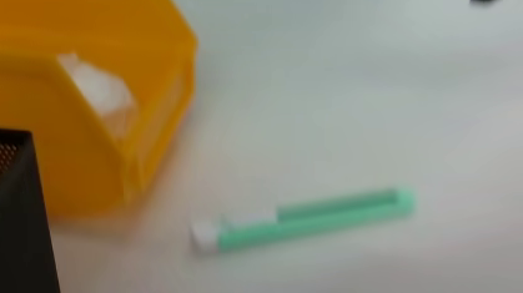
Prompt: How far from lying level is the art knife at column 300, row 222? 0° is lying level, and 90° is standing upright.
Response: 2°

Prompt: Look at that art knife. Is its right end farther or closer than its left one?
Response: Farther

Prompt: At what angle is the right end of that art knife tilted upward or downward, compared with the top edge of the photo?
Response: Up by 12°

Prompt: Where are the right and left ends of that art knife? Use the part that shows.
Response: column 414, row 198 and column 193, row 244

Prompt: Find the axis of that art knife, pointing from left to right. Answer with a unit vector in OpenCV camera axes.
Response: x=0.93, y=-0.20, z=0.31

